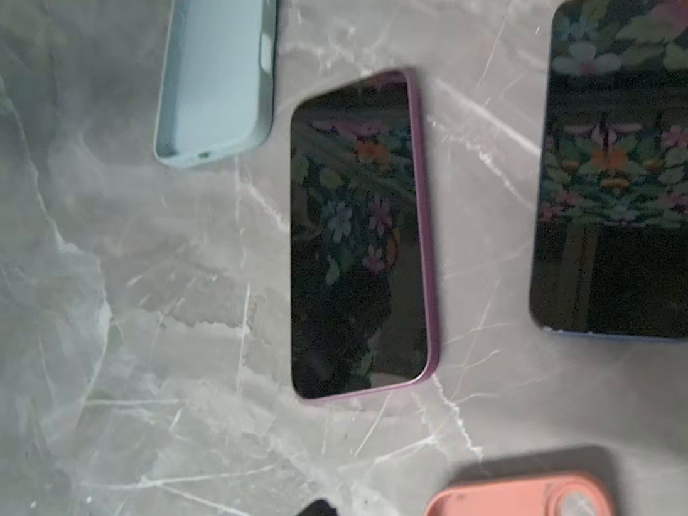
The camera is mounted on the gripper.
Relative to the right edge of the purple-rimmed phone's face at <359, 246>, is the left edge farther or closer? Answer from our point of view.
Farther.
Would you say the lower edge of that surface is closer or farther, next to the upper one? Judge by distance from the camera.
Closer.
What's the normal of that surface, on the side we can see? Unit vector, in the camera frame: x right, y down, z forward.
[-0.61, -0.25, -0.76]
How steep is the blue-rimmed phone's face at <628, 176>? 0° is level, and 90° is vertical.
2 degrees.
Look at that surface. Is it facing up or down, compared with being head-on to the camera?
Up.
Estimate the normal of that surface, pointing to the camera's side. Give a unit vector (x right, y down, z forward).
[-0.62, -0.24, -0.74]
